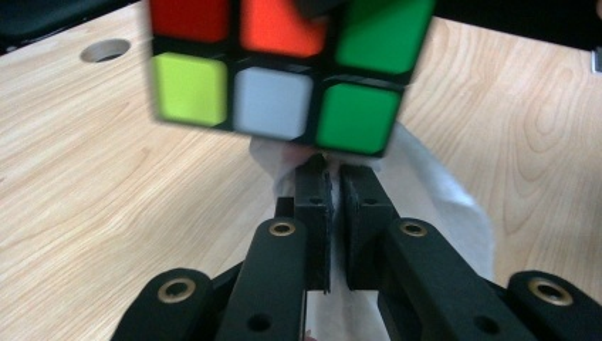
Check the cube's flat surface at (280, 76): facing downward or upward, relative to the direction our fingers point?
Down.
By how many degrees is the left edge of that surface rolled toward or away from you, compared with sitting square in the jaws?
Away by 4 degrees.
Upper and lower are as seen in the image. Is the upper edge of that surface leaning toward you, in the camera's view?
Yes.
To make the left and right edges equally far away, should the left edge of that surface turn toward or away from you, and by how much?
Turn it toward me by 7 degrees.
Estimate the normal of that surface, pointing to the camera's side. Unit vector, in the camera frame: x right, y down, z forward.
x=-0.06, y=0.54, z=-0.84
